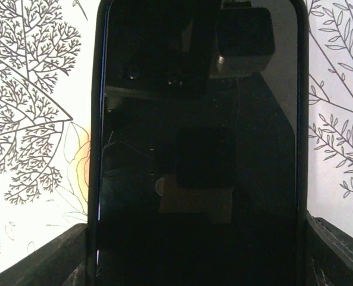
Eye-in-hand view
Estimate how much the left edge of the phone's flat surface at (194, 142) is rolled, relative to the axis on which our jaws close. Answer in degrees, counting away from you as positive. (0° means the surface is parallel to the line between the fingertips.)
-3

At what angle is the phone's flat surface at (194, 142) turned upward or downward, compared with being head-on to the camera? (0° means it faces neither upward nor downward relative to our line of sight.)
Up by 2 degrees.

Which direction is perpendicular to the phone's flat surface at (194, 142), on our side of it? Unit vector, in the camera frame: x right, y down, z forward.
[-0.04, -0.02, -1.00]

